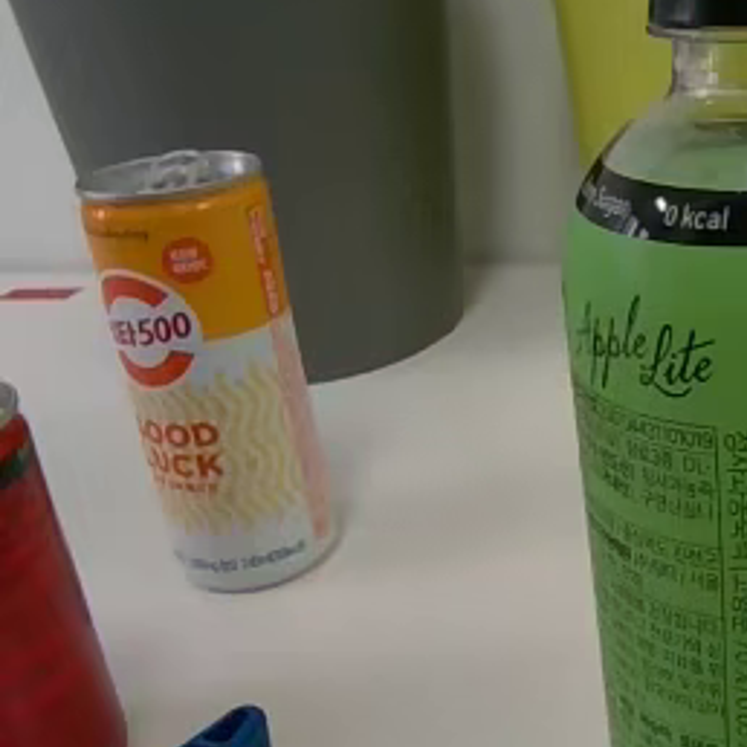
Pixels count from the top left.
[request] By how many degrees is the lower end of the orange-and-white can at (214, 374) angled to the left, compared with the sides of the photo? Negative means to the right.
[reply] -14
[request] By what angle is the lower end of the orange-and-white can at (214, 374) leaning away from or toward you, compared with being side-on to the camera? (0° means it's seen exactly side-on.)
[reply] 22° away
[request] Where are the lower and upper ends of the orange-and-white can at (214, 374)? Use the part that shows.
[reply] (269, 584) and (158, 154)
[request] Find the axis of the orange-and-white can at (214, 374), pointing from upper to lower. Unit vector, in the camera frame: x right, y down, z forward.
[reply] [0.17, 0.91, 0.38]
